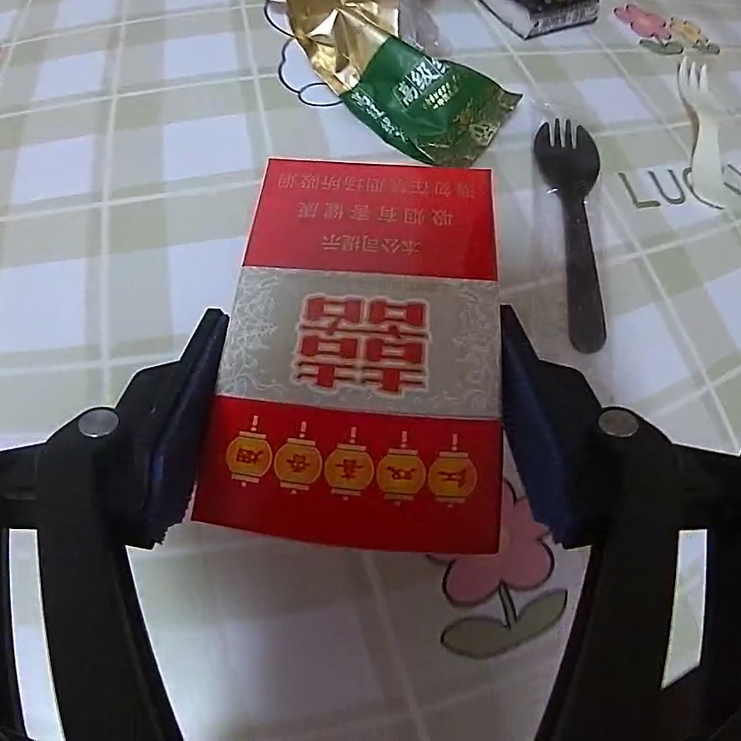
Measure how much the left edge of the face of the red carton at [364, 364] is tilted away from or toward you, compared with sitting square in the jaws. 1° toward me
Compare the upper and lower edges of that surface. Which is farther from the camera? The upper edge
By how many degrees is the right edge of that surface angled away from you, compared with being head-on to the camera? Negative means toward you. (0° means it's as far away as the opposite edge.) 3
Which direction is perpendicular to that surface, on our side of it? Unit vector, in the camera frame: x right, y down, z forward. (0.05, -0.38, -0.92)
